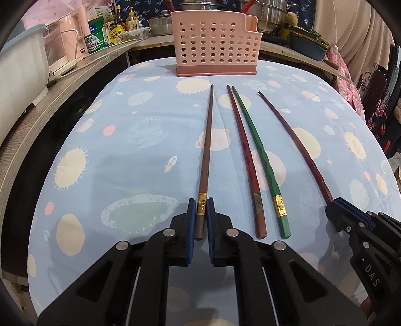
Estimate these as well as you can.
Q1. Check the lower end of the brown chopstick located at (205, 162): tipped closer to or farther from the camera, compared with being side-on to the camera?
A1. Closer

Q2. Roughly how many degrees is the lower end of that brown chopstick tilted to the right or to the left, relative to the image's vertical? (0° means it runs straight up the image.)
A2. 5° left

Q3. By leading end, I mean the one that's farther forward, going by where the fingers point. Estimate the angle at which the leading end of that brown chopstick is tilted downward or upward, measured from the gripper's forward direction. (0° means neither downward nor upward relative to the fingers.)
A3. 39° up

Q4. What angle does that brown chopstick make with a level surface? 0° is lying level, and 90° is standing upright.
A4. 0°

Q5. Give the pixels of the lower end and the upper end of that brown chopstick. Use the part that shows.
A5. (198, 240) and (212, 84)

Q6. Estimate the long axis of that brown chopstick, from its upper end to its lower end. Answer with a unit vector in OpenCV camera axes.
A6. (-0.09, 0.81, -0.58)

